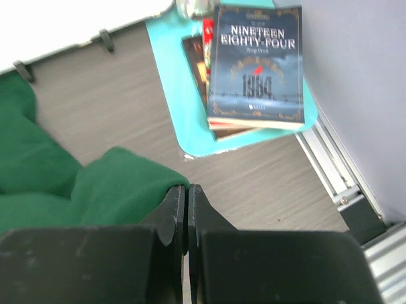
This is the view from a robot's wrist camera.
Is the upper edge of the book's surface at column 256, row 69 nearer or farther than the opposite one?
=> Farther.
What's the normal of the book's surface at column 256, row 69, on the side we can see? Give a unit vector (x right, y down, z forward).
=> x=0.05, y=-0.27, z=-0.96
